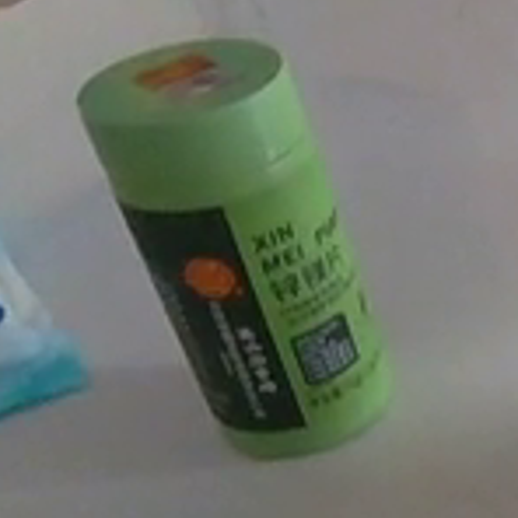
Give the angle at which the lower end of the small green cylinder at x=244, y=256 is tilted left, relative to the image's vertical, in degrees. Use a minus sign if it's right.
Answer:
-21
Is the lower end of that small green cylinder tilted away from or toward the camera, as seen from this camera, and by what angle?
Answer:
27 deg away.
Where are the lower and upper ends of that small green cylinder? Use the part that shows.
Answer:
x=320, y=453 and x=164, y=46
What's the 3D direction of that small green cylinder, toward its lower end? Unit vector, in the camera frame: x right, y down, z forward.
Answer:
x=0.28, y=0.85, z=0.45
